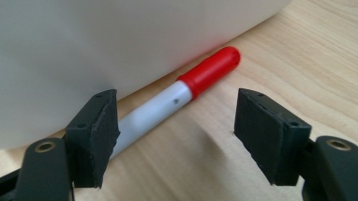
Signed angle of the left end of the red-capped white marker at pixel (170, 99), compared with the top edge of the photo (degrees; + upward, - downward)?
-37
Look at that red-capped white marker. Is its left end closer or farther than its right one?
Closer
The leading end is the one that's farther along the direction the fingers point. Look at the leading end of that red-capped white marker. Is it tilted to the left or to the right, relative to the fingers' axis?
Right
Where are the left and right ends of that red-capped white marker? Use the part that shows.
(105, 148) and (237, 50)
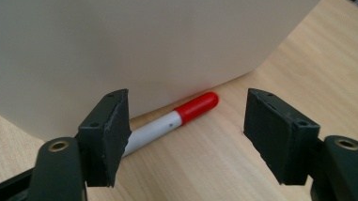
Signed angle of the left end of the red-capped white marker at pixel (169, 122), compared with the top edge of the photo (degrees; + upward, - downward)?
-28
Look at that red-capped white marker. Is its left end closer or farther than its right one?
Closer
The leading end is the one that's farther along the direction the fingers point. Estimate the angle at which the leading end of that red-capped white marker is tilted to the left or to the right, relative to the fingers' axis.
Right by 62 degrees
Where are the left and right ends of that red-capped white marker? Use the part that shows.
(119, 148) and (217, 96)
